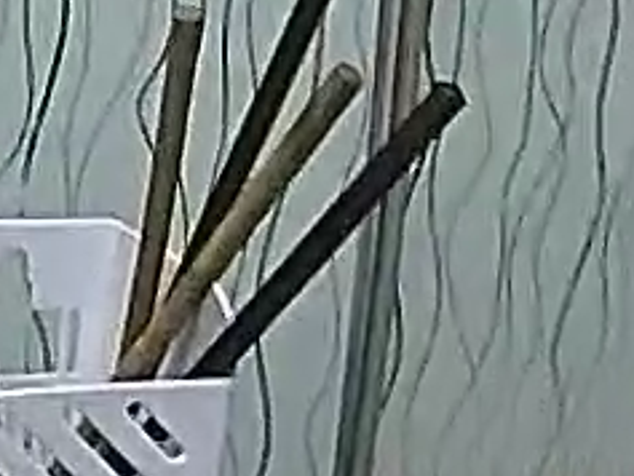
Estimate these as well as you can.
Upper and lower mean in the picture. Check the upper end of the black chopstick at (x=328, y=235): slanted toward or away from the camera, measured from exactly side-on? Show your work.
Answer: Ends: upper (x=457, y=85); lower (x=198, y=384)
Axis, lower to upper (right, down, forward): [0.62, -0.71, -0.34]
Result: Toward.
